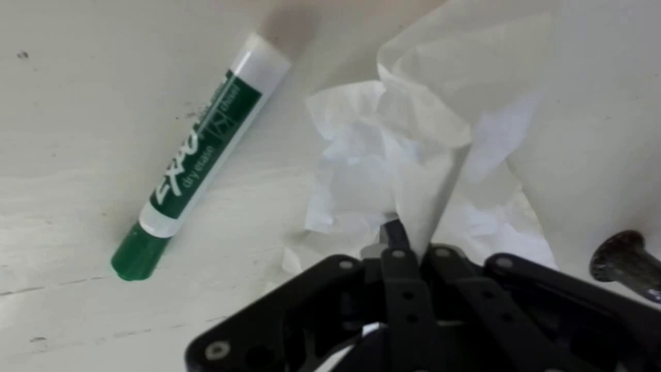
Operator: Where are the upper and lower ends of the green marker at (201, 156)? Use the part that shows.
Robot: (274, 43) and (122, 278)
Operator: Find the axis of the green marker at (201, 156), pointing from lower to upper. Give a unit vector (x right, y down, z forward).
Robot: [0.58, -0.79, -0.19]
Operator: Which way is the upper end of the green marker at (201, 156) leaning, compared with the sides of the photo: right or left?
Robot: Right.
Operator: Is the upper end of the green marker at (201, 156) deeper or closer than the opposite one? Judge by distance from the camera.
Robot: Closer.
